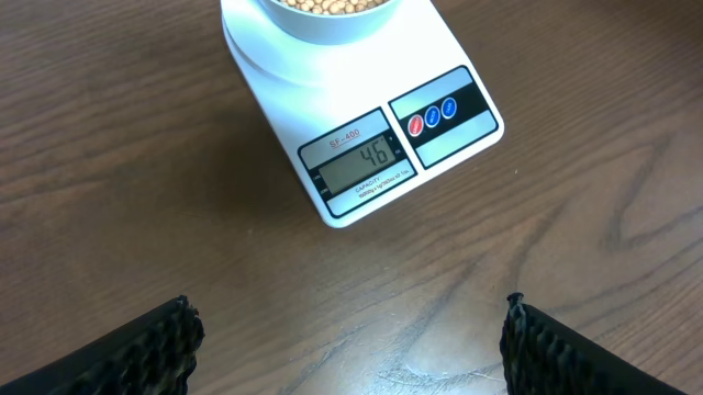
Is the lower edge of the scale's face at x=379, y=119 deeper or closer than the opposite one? Closer.
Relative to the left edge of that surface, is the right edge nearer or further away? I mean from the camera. Further away.
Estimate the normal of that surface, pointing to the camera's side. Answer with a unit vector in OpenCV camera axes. [0.12, -0.09, -0.99]
